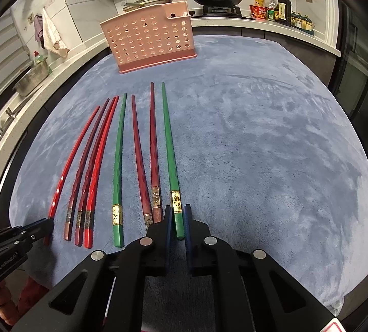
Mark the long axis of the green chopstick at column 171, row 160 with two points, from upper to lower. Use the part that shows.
column 162, row 82 and column 181, row 239
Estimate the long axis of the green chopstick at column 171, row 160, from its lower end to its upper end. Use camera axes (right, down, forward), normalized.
[-0.14, -0.83, 0.54]
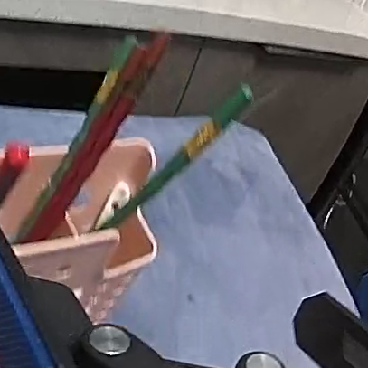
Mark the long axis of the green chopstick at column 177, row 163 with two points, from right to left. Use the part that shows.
column 250, row 88 and column 99, row 234
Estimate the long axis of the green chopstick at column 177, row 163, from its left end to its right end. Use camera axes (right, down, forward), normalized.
[0.69, -0.58, -0.42]
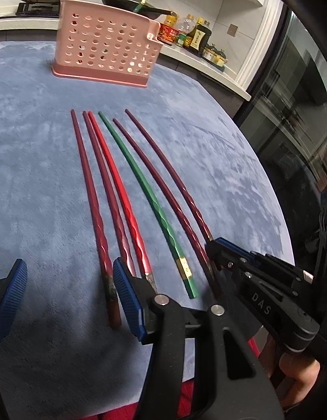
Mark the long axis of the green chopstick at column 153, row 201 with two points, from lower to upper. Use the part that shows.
column 194, row 298 and column 99, row 111
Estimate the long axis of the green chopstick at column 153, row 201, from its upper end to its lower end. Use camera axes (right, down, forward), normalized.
[0.45, 0.86, -0.25]
